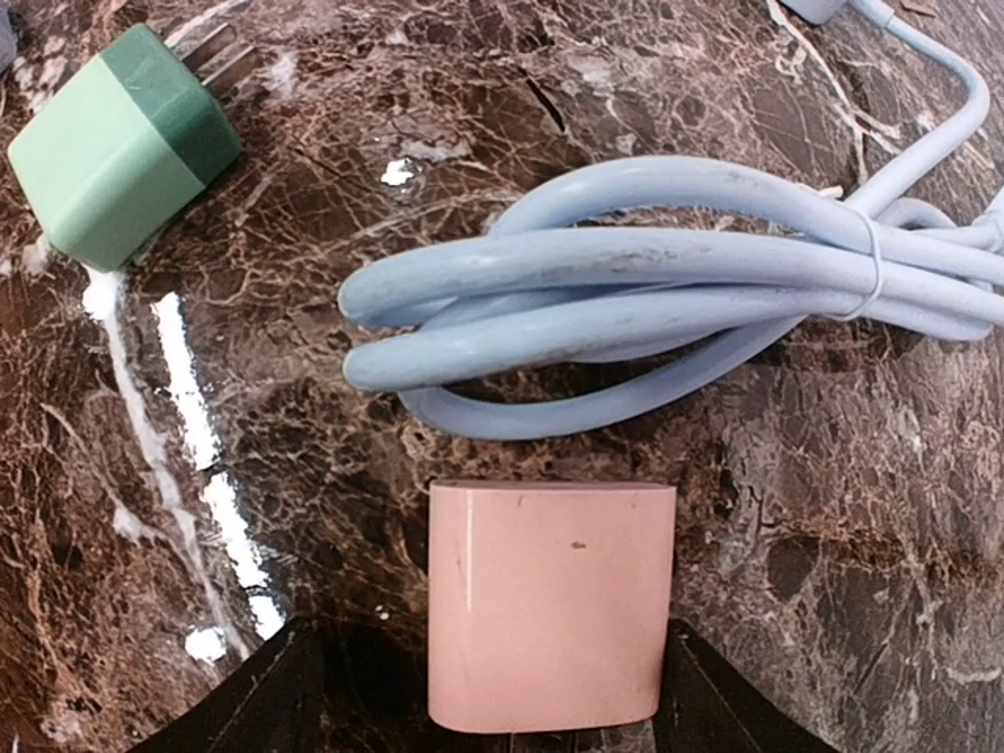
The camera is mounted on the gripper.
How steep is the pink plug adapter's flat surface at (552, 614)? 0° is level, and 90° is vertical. 1°
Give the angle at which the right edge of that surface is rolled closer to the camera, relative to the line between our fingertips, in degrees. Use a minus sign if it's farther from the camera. -6
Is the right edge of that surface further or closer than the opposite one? Further
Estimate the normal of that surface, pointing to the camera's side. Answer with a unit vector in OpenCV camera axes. x=0.12, y=-0.12, z=-0.99
